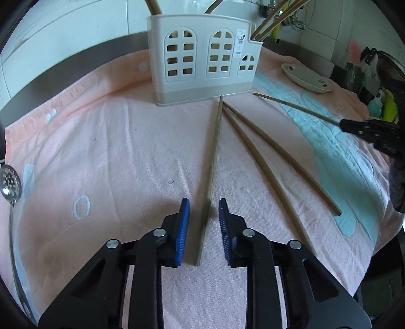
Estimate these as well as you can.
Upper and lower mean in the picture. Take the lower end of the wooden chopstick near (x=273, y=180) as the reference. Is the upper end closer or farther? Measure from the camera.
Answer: farther
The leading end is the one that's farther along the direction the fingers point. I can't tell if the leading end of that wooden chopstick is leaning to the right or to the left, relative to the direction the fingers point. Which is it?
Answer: left
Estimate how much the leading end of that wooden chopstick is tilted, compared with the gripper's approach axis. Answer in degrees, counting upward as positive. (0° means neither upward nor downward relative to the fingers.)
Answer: 39
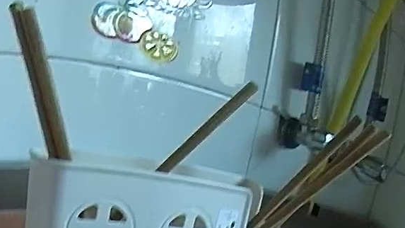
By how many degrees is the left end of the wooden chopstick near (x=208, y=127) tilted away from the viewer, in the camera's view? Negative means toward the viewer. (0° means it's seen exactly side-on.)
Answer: 3
